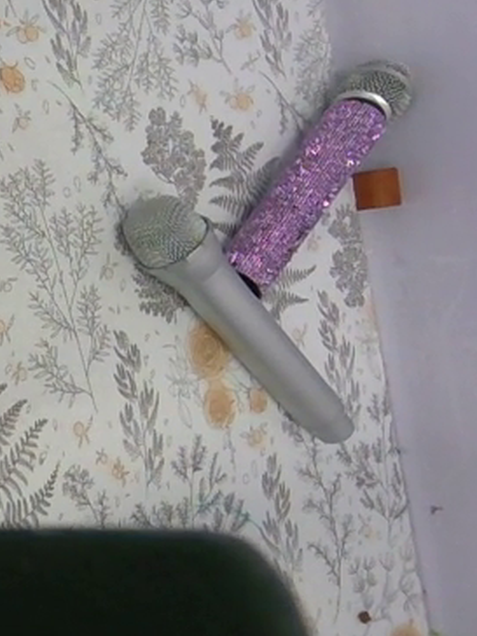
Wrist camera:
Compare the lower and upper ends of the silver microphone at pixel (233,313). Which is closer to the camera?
Upper
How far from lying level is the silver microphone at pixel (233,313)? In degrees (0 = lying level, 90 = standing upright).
4 deg
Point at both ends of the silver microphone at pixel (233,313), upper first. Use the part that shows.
(137,201) and (343,440)
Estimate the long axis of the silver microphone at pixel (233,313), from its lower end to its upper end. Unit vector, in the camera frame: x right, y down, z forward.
[-0.46, -0.63, -0.63]
